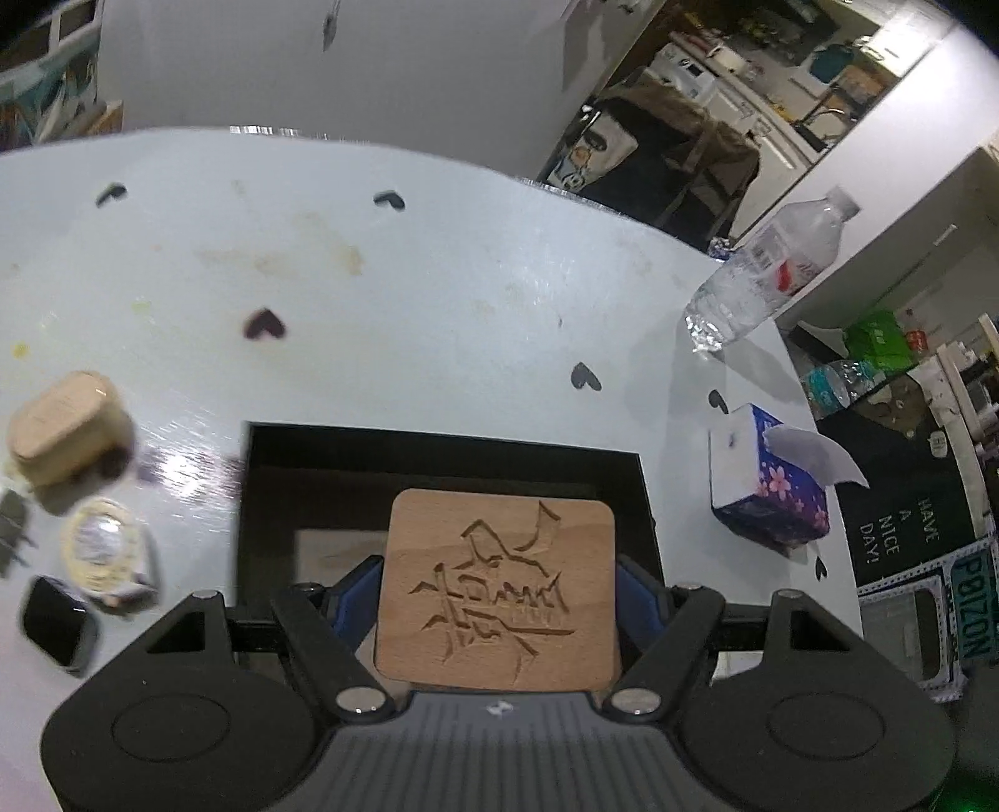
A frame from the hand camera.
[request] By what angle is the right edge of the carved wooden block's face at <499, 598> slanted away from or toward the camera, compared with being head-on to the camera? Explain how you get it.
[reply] Normal (right, down, forward): x=0.02, y=-0.54, z=-0.84
Result: Away by 1 degree.
